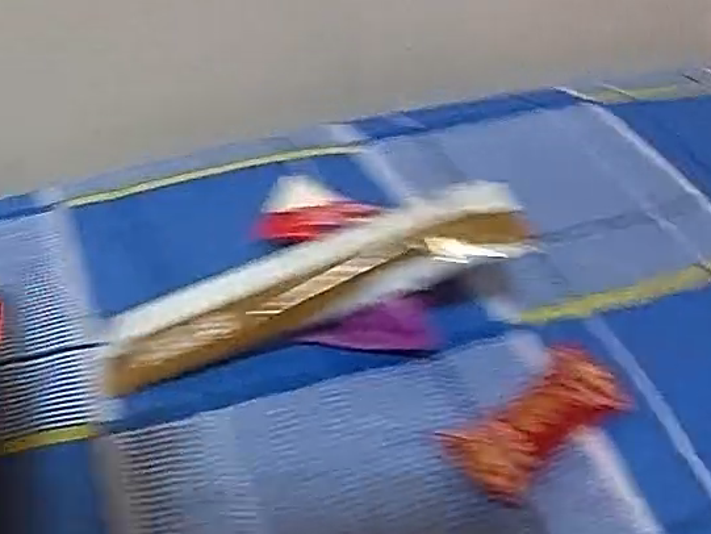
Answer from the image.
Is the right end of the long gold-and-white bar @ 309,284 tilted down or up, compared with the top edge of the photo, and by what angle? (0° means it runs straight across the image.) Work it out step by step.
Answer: Ends: right 517,202; left 96,363
Result: 21 degrees up.
